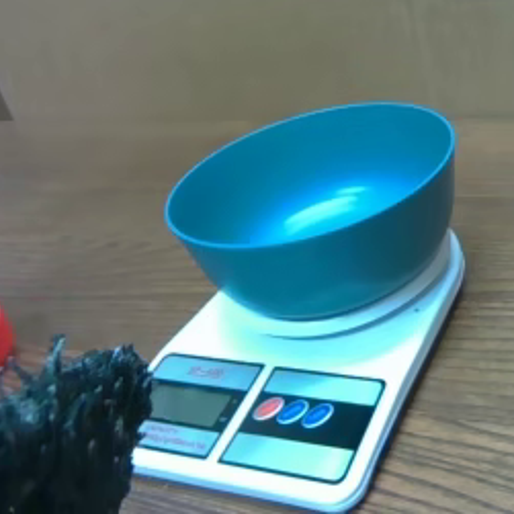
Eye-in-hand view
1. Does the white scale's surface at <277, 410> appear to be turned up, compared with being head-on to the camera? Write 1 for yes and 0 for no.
1
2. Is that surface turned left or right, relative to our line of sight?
left
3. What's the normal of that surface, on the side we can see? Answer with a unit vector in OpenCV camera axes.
(-0.35, -0.75, -0.56)
